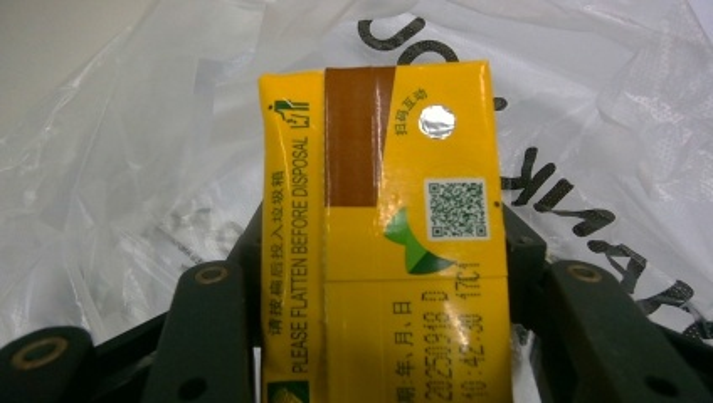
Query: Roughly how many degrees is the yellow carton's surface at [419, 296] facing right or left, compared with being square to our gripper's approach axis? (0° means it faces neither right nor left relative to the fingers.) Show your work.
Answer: Normal (right, down, forward): [-0.03, -0.07, -1.00]
Fingers: [-0.01, -0.31, 0.95]
Result: 2° left.
